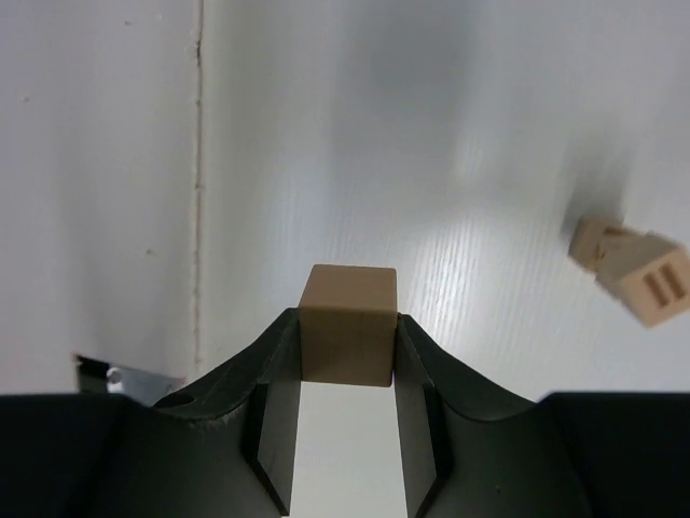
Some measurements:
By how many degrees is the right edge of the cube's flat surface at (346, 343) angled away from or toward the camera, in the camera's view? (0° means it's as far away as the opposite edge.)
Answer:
toward the camera by 7°
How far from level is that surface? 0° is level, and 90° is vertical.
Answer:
9°
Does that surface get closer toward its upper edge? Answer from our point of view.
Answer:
yep
